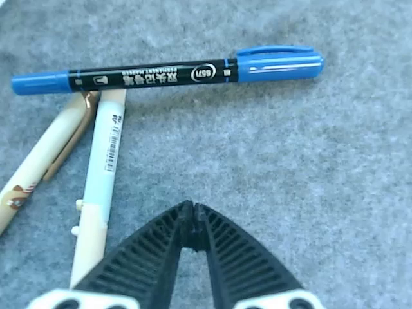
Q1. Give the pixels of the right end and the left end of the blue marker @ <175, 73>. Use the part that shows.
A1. <323, 60> and <13, 87>

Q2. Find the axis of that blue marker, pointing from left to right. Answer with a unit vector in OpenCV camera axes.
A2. [0.99, -0.10, 0.02]

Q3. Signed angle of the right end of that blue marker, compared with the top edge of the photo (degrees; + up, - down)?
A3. 5

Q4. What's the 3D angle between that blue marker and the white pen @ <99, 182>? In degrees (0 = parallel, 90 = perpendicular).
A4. 77 deg

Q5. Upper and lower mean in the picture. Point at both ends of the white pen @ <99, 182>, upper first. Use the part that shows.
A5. <115, 87> and <81, 287>

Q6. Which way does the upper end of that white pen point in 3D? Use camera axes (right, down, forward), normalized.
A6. [0.12, -0.98, 0.14]

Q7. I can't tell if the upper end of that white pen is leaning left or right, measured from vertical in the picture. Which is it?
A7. Right

